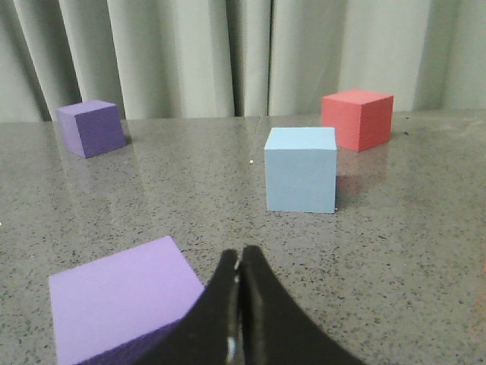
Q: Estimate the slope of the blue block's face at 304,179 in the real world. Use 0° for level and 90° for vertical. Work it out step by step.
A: Normal (right, down, forward): (-0.19, 0.41, -0.89)
Up: (-0.06, -0.90, -0.43)
Result: 89 degrees.
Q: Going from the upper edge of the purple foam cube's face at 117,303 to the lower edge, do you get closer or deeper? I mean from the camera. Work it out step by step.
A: Normal (right, down, forward): (-0.06, -0.89, -0.44)
Result: Closer.
